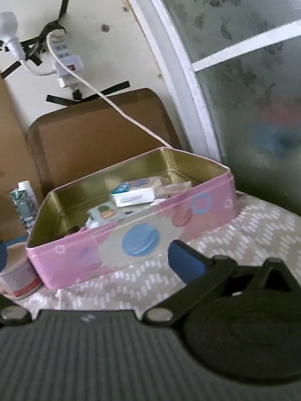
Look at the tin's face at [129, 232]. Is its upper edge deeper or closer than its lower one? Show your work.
Normal (right, down, forward): (0.26, 0.26, -0.93)
Result: closer

